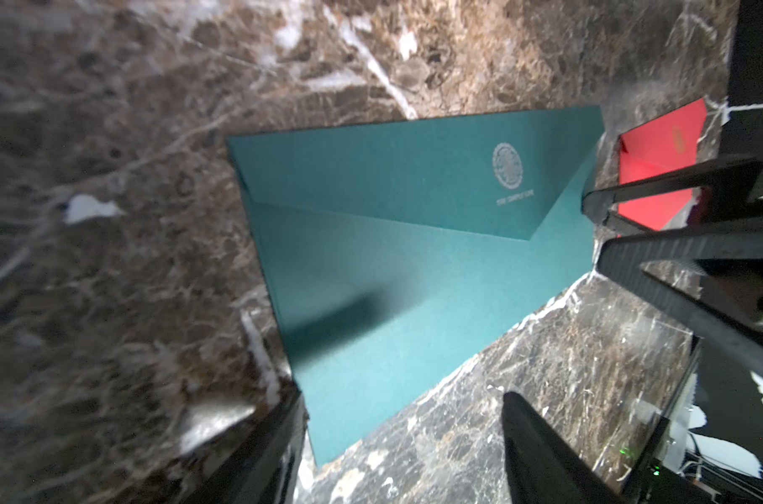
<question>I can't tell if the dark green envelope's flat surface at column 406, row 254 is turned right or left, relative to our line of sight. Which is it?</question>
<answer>right</answer>
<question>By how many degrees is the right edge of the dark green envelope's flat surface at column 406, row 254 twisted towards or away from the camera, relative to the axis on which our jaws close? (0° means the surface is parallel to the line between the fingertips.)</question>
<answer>away by 34 deg</answer>
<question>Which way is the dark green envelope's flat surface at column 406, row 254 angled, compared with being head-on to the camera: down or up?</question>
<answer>down</answer>
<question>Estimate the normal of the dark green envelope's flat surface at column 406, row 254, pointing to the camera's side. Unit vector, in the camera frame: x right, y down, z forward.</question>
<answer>x=0.52, y=0.18, z=-0.84</answer>
